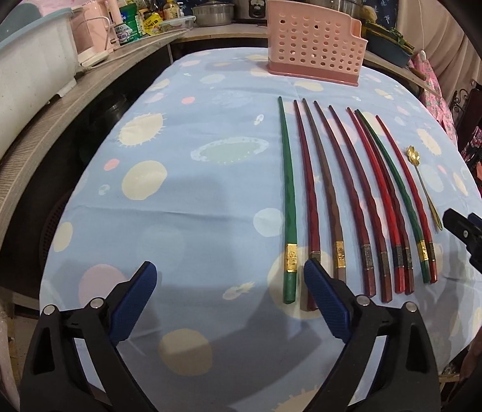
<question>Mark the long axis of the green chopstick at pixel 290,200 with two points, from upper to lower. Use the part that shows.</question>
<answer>279,96 and 288,304</answer>
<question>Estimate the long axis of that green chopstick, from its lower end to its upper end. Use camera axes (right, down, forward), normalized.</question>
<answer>x=0.10, y=-0.85, z=0.51</answer>
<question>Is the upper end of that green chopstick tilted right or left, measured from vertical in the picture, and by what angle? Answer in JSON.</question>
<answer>{"direction": "left", "degrees": 3}</answer>
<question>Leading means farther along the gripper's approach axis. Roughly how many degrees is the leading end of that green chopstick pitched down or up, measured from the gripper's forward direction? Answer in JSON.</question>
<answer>{"direction": "up", "degrees": 44}</answer>
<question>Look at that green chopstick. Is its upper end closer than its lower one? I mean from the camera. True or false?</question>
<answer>False.</answer>
